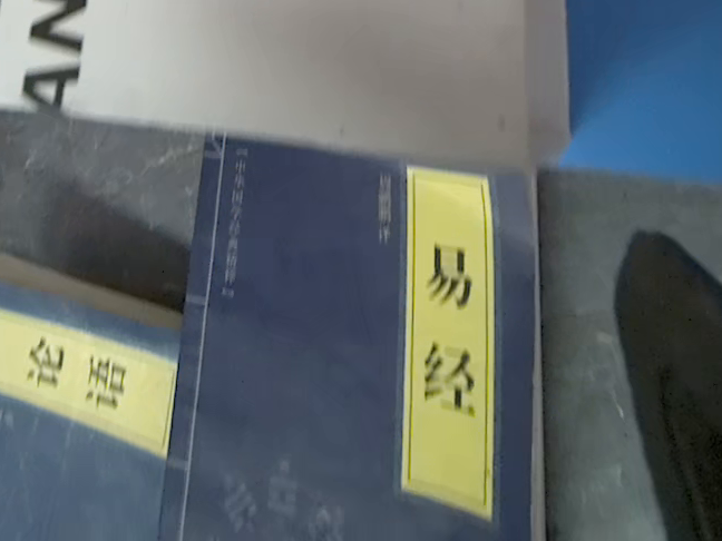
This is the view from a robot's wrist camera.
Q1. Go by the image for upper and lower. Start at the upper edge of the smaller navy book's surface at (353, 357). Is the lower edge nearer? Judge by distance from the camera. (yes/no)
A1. No.

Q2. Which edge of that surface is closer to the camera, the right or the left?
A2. Right.

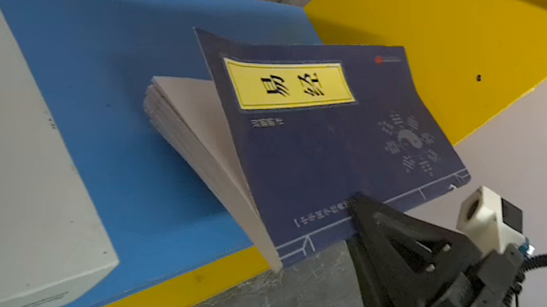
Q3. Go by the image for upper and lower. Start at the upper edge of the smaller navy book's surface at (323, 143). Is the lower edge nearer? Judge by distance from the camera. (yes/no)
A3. Yes.

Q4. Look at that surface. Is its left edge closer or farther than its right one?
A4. Closer.

